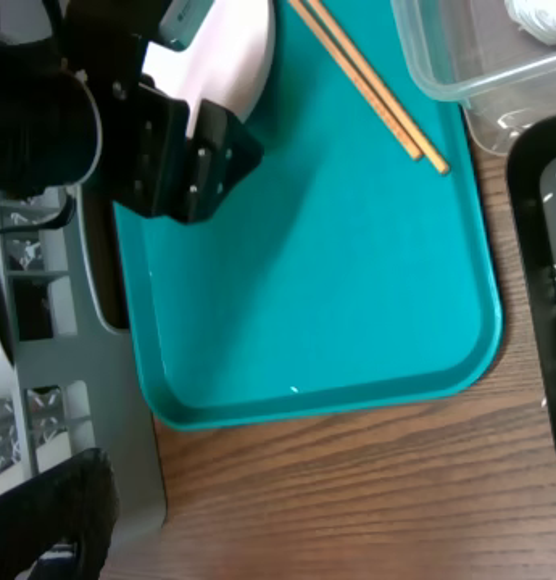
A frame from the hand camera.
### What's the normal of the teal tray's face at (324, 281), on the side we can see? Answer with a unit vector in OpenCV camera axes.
x=-0.60, y=0.02, z=-0.80

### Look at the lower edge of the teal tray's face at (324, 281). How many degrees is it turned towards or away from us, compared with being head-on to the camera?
0 deg.

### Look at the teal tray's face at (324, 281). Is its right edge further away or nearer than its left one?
Nearer.

